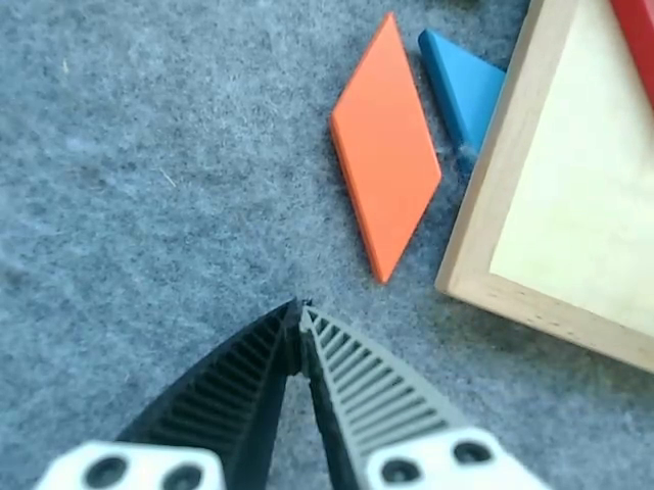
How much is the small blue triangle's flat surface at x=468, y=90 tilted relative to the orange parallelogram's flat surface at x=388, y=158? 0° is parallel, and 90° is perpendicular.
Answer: 4 degrees
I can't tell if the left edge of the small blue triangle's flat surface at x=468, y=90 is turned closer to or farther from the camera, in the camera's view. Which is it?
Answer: closer to the camera
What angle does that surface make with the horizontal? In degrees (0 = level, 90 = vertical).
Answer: 4 degrees
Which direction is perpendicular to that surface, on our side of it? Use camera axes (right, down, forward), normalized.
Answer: (0.17, -0.02, -0.98)
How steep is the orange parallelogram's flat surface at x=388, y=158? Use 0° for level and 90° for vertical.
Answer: 0 degrees
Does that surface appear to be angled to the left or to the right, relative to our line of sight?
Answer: to the right
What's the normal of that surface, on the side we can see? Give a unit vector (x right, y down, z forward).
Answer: (0.11, -0.03, -0.99)
